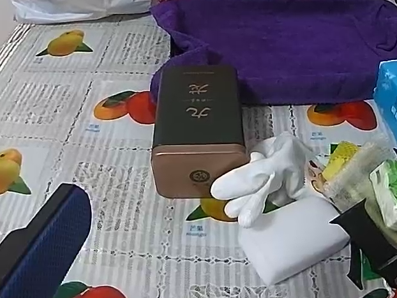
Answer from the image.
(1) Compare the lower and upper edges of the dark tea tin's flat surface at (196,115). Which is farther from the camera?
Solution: Upper.
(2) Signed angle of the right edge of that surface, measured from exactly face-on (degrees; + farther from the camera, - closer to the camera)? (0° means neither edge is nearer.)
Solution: -2
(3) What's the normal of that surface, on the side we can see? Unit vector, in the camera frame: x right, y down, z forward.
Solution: x=-0.03, y=-0.66, z=-0.75
